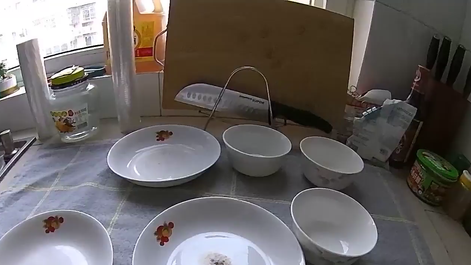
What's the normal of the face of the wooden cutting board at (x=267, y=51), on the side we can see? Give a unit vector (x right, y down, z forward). x=0.04, y=0.14, z=-0.99
